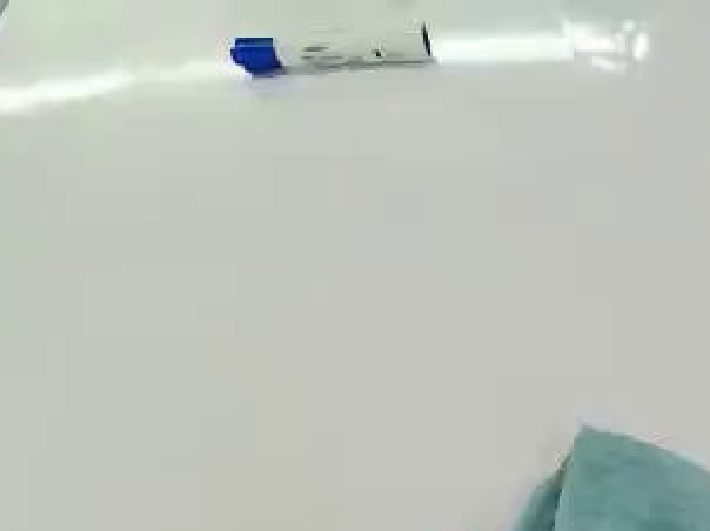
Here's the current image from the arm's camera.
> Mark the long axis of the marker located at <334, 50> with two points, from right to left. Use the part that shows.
<429, 45> and <232, 59>
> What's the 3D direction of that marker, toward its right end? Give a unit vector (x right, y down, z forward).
x=0.94, y=-0.17, z=-0.29
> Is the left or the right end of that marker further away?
the left end
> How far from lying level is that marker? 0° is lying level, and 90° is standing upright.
2°
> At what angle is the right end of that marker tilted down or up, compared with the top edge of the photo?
up by 4°
